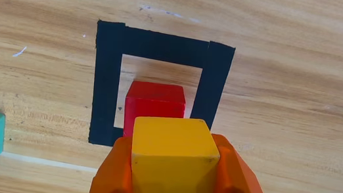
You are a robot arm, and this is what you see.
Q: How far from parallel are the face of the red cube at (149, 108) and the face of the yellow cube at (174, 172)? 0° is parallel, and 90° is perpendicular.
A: 3 degrees.
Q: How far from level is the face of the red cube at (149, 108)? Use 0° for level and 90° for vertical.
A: 2 degrees.
